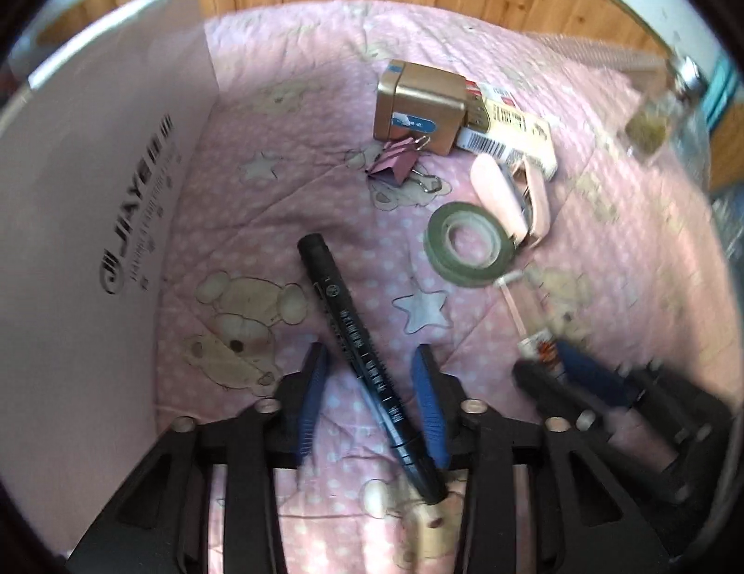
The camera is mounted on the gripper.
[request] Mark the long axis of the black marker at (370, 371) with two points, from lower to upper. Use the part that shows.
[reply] (439, 502) and (306, 235)
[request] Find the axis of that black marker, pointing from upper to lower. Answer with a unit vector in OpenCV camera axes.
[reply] x=0.44, y=0.86, z=-0.25
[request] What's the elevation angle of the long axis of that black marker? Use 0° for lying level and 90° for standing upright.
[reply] 1 deg
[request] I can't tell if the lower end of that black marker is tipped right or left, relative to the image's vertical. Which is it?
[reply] right
